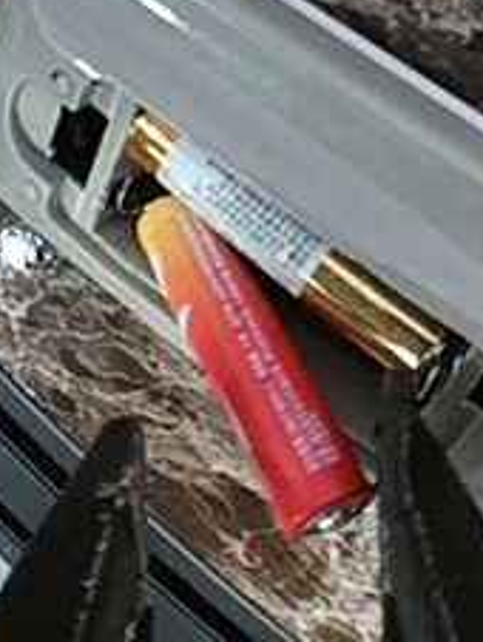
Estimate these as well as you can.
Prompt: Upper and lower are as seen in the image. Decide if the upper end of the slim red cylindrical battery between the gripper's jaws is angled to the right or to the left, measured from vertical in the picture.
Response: To the left.

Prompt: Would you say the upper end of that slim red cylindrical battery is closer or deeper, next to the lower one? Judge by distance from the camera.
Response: Deeper.

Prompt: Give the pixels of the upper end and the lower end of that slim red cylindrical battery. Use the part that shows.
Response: [159, 200] and [345, 519]

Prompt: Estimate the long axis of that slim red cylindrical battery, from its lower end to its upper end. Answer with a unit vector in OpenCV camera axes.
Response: (-0.46, -0.81, 0.37)

